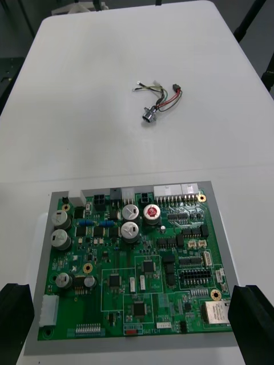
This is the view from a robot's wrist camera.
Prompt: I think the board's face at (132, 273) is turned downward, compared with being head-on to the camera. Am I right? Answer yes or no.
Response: no

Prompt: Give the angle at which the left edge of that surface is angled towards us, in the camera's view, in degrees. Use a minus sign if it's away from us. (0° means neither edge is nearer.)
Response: -5

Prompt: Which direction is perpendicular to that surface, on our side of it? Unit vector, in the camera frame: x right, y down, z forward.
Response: [-0.06, -0.51, -0.86]

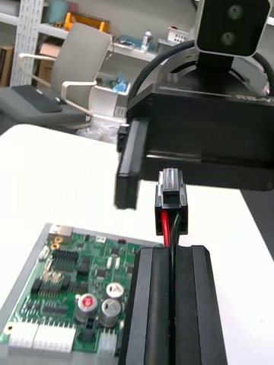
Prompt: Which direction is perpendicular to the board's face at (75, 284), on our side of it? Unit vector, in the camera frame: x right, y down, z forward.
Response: [0.22, -0.82, -0.52]

